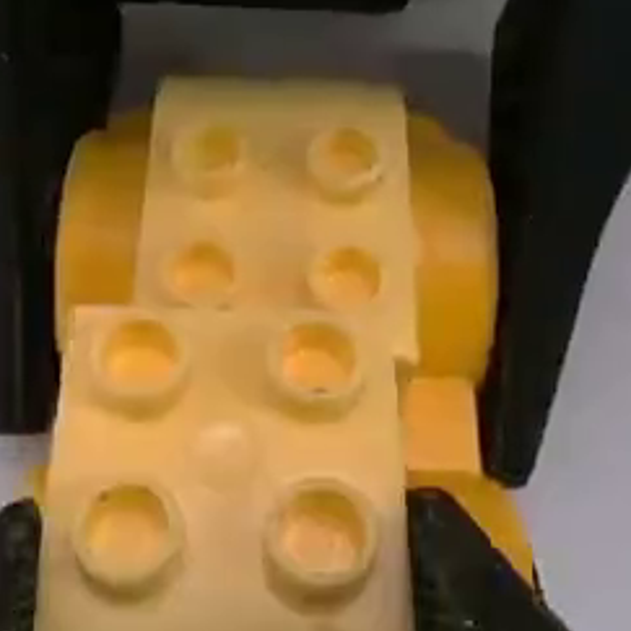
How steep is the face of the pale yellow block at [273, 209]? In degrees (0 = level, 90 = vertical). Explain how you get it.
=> Normal (right, down, forward): [0.03, -0.47, -0.88]
Up: [0.05, -0.45, -0.89]
Result: 2 degrees
